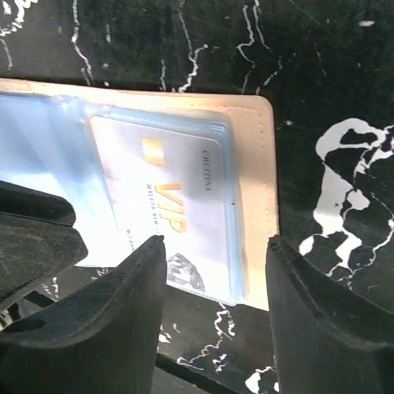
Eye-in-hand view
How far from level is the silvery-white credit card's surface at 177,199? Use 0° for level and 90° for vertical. 2°.
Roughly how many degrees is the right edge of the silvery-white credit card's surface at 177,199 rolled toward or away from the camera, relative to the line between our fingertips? Toward by 24°.
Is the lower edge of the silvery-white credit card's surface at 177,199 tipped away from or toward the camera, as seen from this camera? Away.
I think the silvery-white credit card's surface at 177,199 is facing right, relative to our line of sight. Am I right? Nope.
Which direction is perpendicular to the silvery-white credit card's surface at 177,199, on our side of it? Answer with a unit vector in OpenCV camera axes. [-0.44, 0.59, -0.68]
